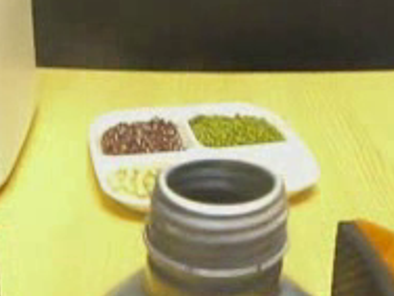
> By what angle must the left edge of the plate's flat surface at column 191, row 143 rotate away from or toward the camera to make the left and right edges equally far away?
Turn it away from the camera by 5°
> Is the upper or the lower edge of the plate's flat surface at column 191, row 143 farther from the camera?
The upper edge
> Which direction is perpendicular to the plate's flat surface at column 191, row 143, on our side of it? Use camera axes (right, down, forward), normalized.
[0.05, -0.86, -0.50]
